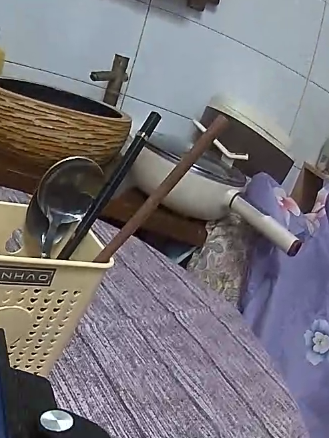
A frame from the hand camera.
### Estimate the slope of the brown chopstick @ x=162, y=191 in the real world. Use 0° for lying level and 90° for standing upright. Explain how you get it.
Ends: upper x=224, y=116; lower x=96, y=263
Axis, lower to upper (right, down, forward): [0.68, -0.73, -0.02]
Up: [0.40, -0.87, -0.30]
Result: 66 deg

